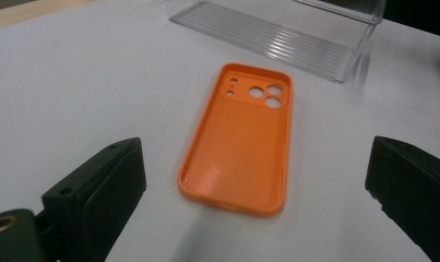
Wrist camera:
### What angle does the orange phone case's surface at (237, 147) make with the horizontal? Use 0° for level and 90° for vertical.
0°

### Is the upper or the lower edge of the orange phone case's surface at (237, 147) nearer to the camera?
Lower

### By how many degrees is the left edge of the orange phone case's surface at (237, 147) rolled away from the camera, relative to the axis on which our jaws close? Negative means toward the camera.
-6

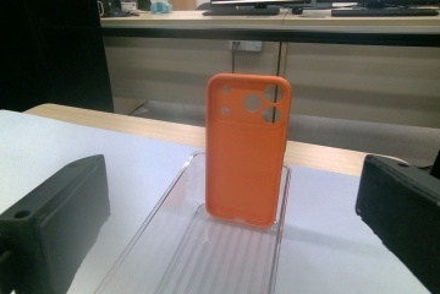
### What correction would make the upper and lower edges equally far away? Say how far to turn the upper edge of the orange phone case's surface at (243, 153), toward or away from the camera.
Turn it away from the camera by 21°

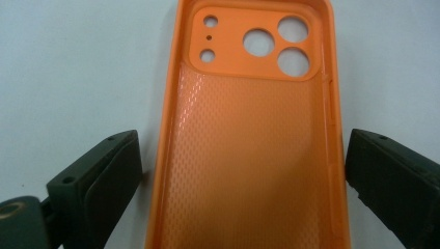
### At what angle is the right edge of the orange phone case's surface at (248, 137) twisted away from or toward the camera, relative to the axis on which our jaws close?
Away by 1°

